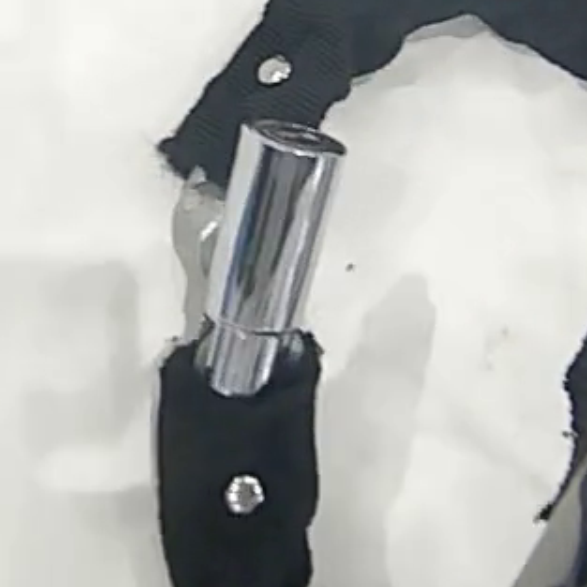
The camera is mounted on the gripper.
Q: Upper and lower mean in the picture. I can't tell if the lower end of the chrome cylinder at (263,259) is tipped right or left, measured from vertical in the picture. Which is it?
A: left
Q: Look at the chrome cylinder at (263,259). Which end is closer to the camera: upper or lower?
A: the upper end
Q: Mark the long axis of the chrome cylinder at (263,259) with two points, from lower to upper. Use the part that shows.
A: (231,396) and (293,123)
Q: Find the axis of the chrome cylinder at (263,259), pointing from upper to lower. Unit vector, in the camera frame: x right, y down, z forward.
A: x=-0.23, y=0.93, z=0.29
